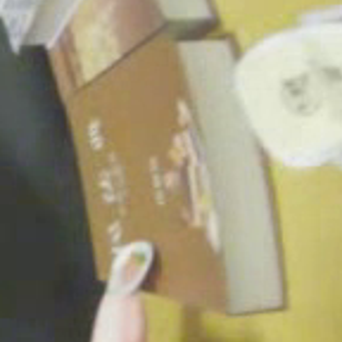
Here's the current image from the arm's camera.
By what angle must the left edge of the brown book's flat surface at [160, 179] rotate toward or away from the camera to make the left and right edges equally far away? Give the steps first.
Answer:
Normal (right, down, forward): (-0.93, 0.09, -0.36)
Result: Turn it toward the camera by 70 deg
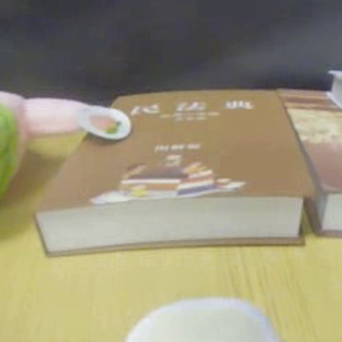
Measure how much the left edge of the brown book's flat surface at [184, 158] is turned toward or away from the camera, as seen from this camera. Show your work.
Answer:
Normal (right, down, forward): (-0.07, -0.89, -0.45)
Result: Away from the camera by 6 deg
